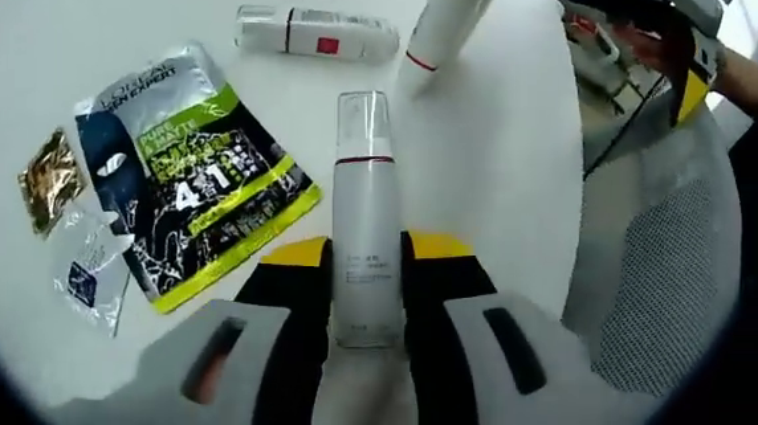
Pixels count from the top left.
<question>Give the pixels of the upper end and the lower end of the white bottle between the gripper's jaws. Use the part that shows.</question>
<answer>(x=362, y=92) and (x=366, y=347)</answer>
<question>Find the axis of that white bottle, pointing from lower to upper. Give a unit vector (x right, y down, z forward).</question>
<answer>x=-0.04, y=-0.97, z=0.22</answer>
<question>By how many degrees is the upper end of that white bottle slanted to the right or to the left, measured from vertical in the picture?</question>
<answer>1° to the left</answer>
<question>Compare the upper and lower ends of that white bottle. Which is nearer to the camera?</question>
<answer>the lower end</answer>
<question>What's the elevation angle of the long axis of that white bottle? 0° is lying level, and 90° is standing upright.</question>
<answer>1°</answer>
